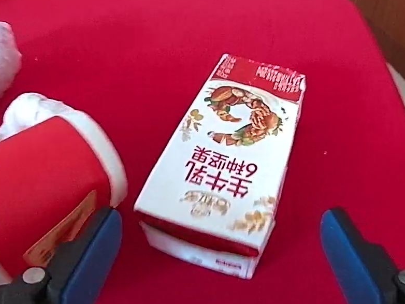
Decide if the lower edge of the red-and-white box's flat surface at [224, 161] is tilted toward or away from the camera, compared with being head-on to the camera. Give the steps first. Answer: Normal (right, down, forward): x=0.00, y=-0.63, z=-0.77
Result: toward the camera
